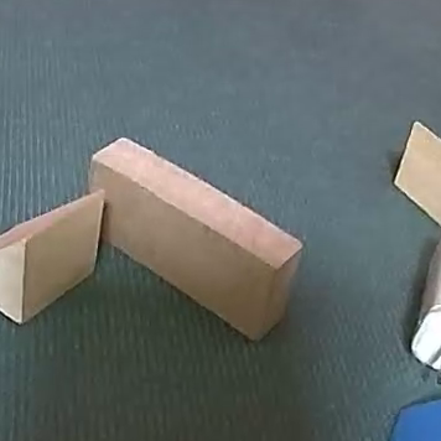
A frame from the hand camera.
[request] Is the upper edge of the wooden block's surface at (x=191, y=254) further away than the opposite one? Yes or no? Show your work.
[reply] Normal (right, down, forward): (-0.58, 0.44, -0.69)
Result: No.
